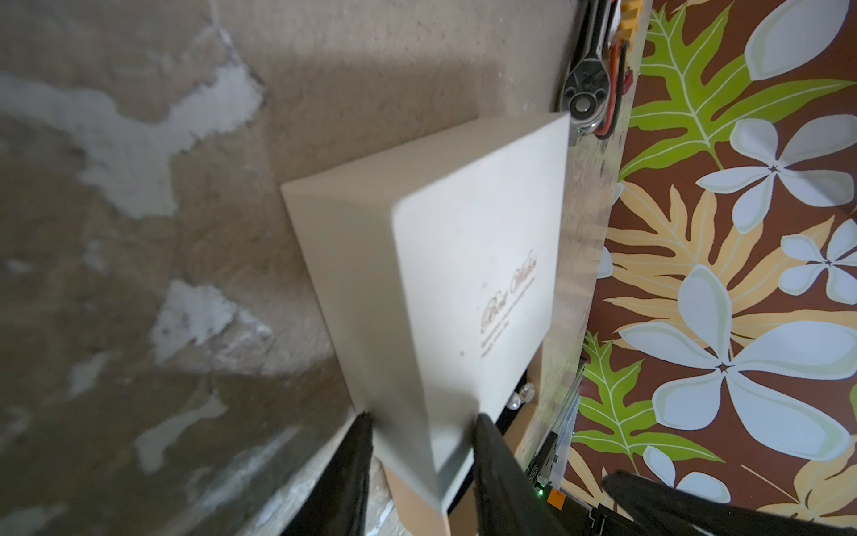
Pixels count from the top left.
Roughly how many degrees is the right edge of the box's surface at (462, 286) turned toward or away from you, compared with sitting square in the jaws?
50 degrees away

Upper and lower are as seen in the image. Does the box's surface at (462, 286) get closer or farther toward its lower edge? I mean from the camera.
farther

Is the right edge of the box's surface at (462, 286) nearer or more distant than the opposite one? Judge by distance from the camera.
more distant

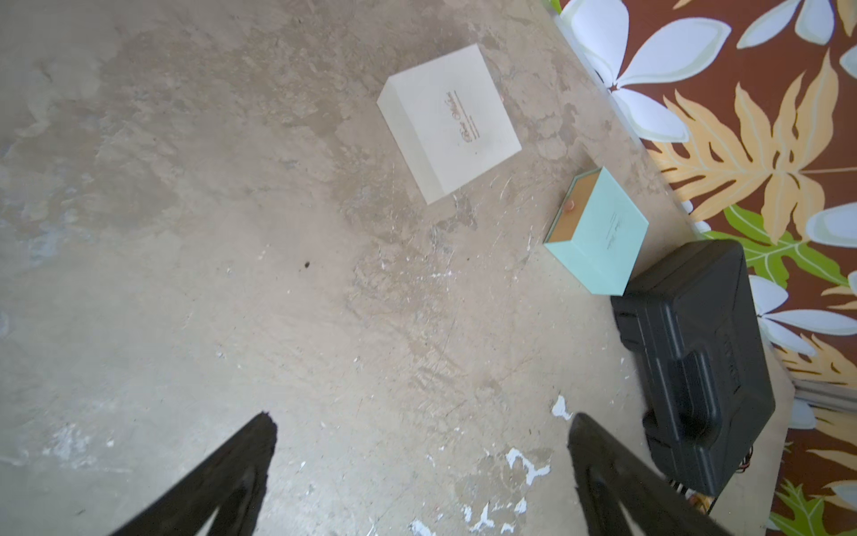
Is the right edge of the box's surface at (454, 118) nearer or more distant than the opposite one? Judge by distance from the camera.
more distant

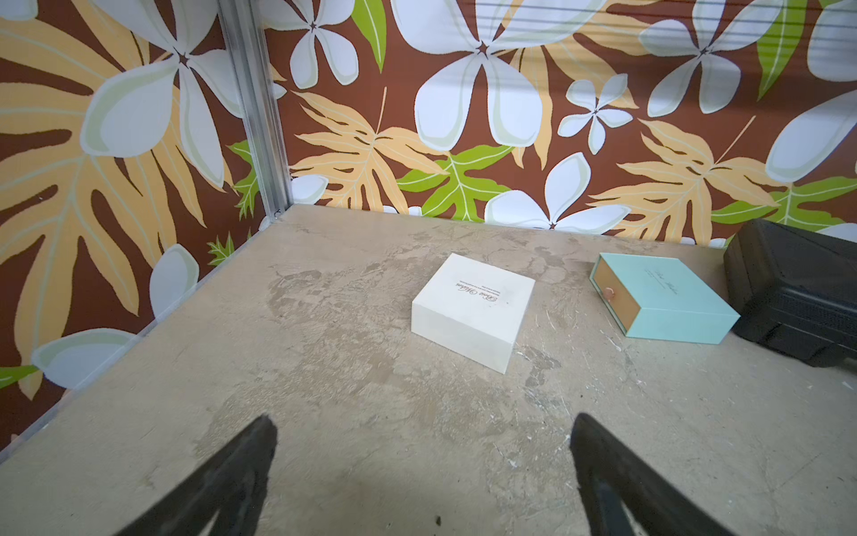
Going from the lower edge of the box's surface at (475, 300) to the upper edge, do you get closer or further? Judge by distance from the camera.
further

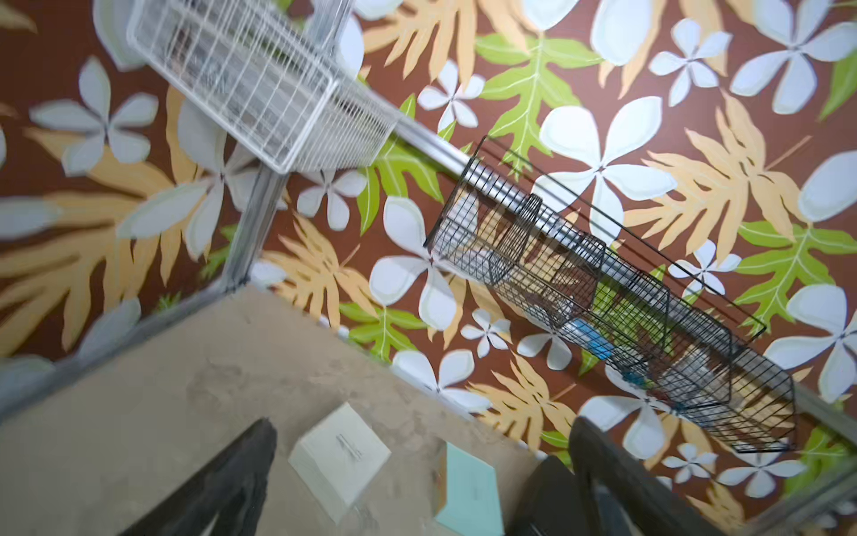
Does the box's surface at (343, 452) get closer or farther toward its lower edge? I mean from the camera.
closer

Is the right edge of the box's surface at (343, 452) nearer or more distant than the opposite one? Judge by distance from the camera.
more distant

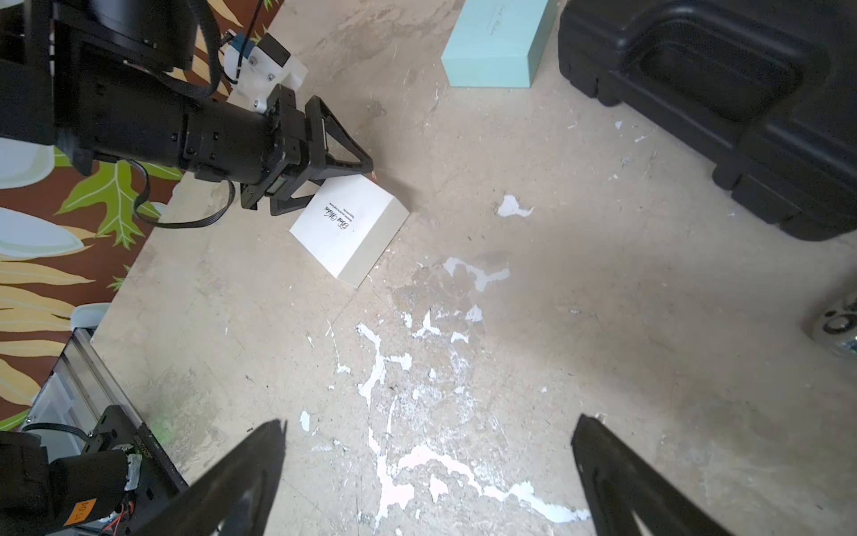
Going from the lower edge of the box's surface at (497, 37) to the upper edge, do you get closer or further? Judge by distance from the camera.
further

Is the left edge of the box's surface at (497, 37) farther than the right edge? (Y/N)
Y

